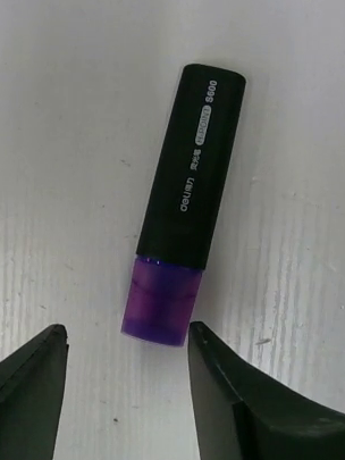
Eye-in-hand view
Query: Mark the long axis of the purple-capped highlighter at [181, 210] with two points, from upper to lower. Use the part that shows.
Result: [218, 68] and [148, 340]
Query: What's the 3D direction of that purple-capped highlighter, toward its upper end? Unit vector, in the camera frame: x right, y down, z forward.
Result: x=0.25, y=-0.97, z=-0.04
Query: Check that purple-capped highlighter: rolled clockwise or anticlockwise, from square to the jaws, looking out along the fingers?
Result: clockwise
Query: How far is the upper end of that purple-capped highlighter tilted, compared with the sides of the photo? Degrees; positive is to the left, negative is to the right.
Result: -15
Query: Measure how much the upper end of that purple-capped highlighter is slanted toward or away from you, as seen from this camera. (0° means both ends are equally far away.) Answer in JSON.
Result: {"direction": "none", "degrees": 0}
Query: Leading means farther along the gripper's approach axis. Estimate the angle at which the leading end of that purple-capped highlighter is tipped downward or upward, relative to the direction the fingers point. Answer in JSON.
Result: {"direction": "up", "degrees": 49}
